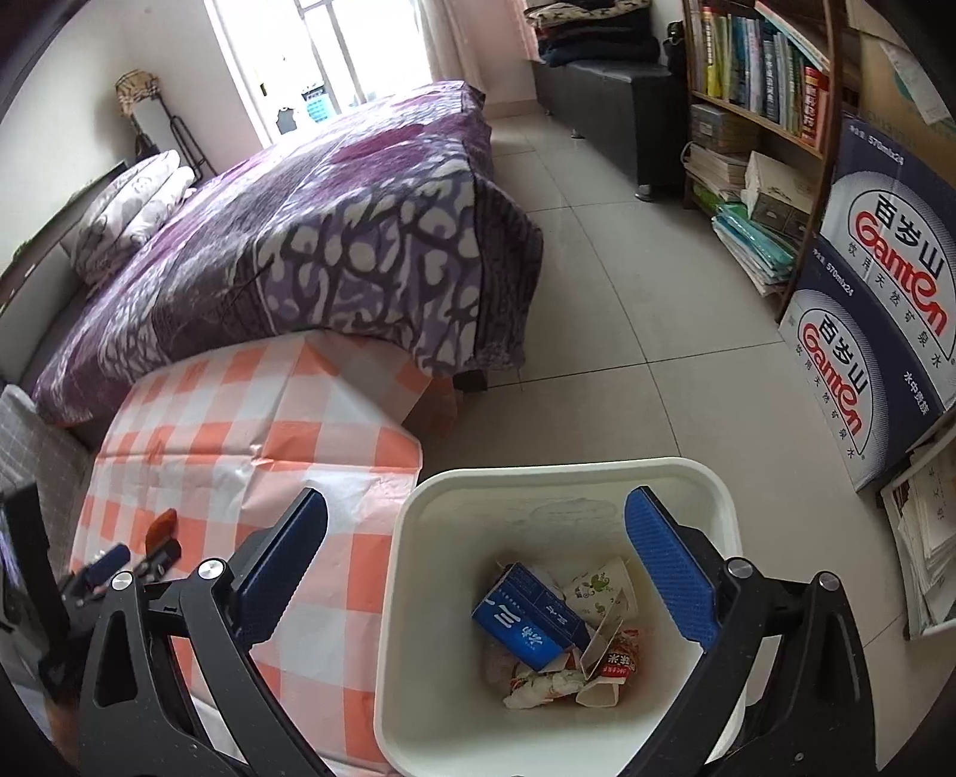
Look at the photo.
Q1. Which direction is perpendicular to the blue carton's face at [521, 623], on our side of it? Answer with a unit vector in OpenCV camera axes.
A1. x=-0.19, y=-0.25, z=-0.95

